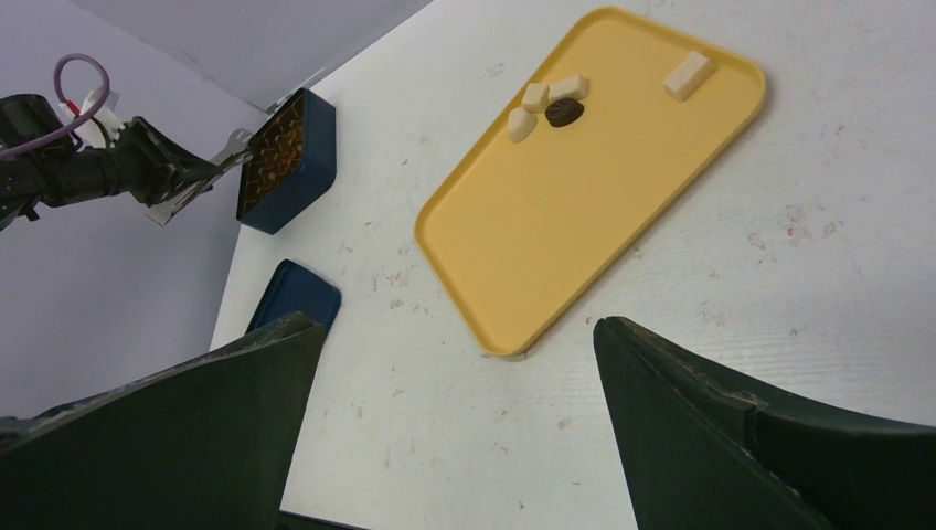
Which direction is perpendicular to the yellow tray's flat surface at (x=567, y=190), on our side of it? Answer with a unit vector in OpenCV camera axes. (-0.63, -0.32, -0.71)
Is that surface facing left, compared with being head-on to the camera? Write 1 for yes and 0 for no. 1
